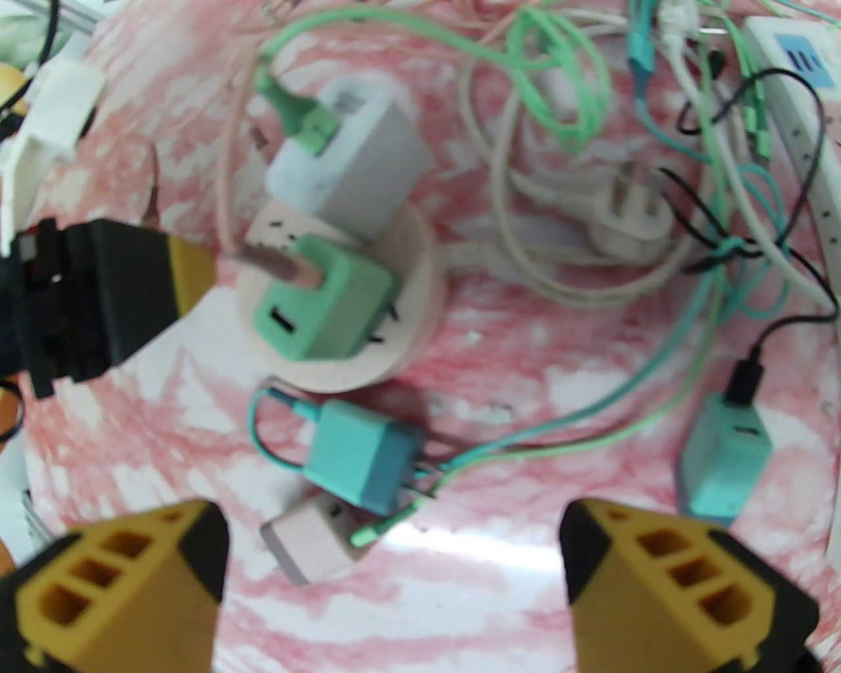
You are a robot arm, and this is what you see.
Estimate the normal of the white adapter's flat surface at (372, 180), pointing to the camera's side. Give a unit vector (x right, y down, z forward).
x=0.75, y=0.60, z=-0.28
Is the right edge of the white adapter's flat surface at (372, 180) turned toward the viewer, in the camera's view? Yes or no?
No
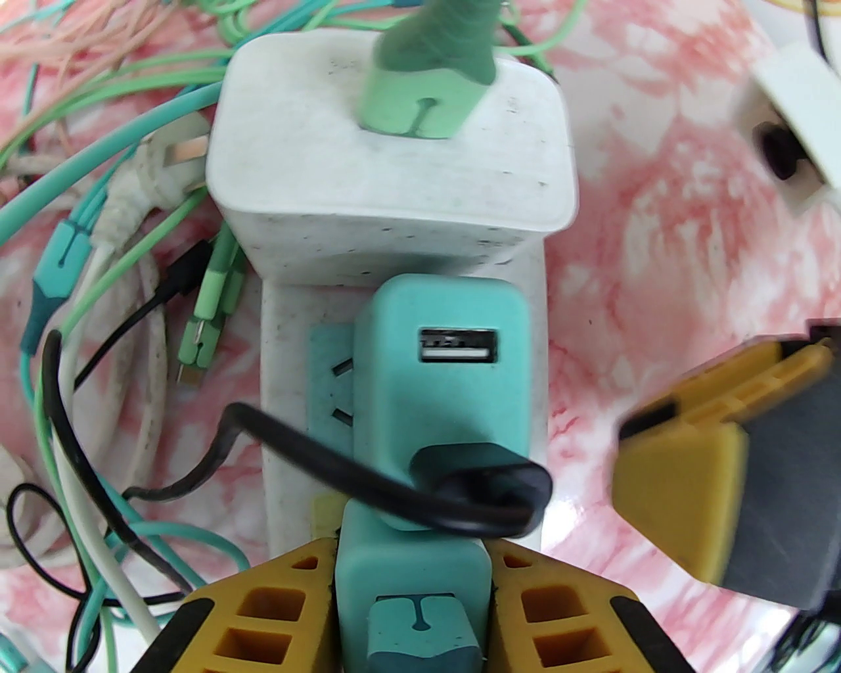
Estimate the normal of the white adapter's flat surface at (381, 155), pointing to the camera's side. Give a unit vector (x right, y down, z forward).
x=0.25, y=-0.02, z=-0.97
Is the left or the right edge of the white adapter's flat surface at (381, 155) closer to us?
Left
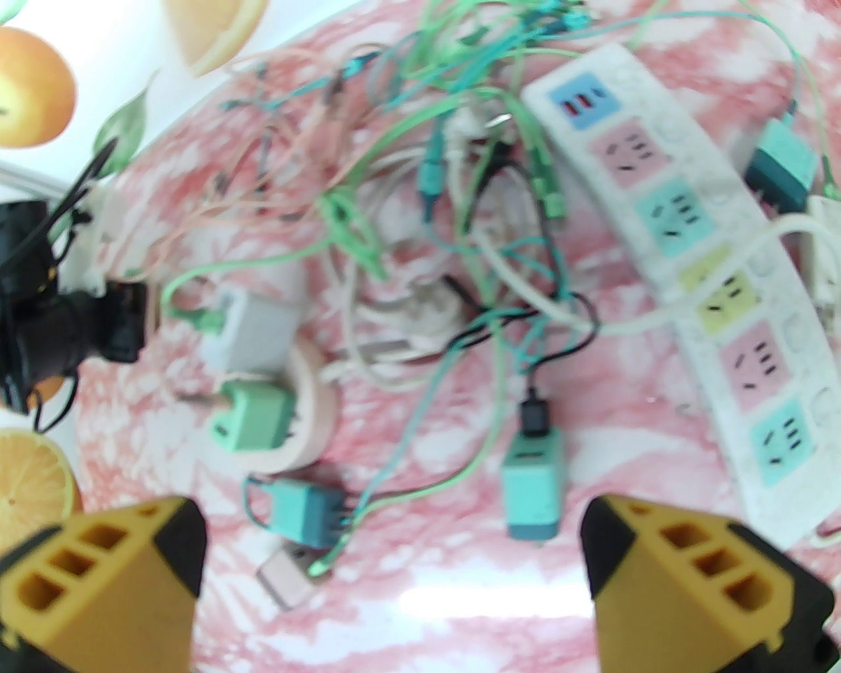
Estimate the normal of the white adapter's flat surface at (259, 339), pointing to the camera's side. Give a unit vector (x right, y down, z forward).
x=0.80, y=0.36, z=-0.49
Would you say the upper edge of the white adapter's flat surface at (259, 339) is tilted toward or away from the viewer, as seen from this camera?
Toward
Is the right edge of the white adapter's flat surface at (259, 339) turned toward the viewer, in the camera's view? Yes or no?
No
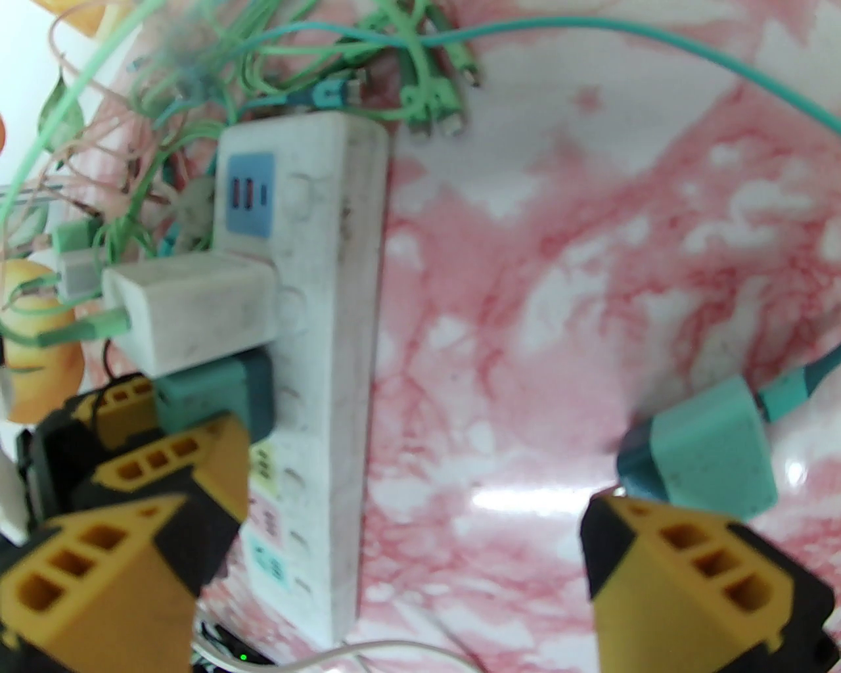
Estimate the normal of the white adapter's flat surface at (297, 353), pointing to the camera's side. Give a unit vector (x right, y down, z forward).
x=-0.53, y=0.23, z=-0.82
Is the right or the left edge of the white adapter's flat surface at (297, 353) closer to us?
Right
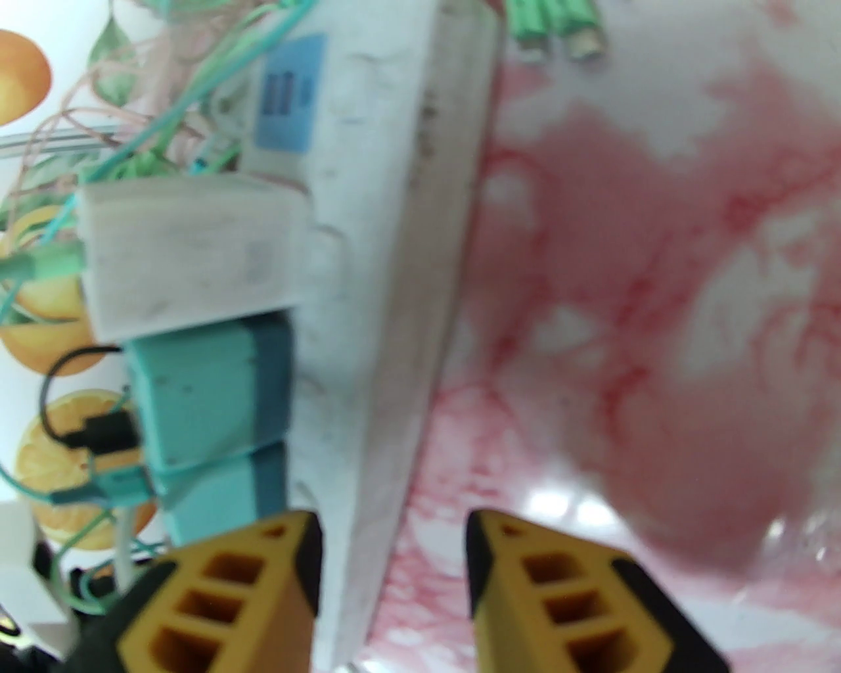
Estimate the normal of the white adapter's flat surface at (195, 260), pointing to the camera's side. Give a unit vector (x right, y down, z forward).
x=0.71, y=0.35, z=-0.61
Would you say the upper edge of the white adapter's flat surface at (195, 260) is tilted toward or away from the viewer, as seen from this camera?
Toward
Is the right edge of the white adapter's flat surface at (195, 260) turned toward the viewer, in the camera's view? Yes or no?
No
